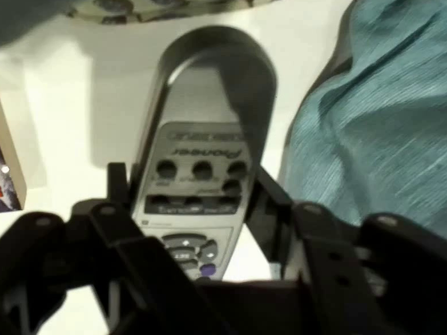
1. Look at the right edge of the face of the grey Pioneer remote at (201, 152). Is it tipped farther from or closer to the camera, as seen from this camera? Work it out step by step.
Normal (right, down, forward): (0.36, 0.50, -0.79)
Result: farther
